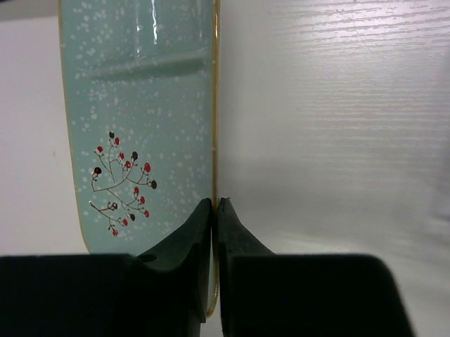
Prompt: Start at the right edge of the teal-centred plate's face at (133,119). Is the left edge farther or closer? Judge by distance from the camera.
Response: farther

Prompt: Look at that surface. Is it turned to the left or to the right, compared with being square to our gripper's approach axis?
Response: to the left

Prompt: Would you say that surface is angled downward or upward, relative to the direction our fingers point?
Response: upward

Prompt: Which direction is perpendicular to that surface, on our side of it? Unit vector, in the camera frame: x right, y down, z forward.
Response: (-0.27, 0.18, -0.95)

